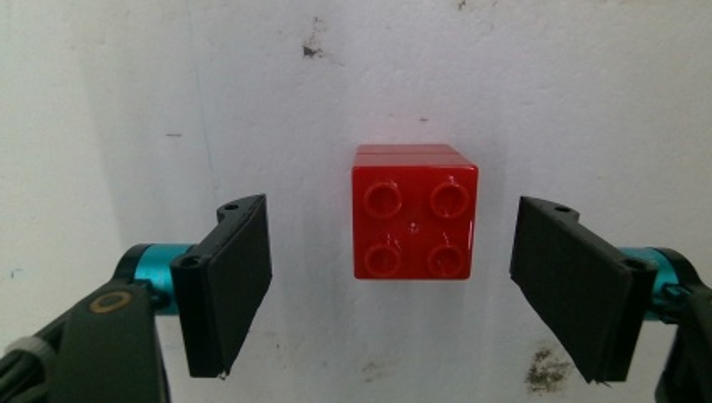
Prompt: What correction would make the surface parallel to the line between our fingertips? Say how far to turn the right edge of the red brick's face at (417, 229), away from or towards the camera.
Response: turn it away from the camera by 1 deg

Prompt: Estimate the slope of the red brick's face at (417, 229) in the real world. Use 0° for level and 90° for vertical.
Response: 1 deg

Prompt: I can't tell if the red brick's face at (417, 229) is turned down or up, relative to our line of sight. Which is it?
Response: down

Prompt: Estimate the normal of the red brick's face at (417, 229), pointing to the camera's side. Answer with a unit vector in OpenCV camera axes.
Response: (-0.01, 0.27, -0.96)

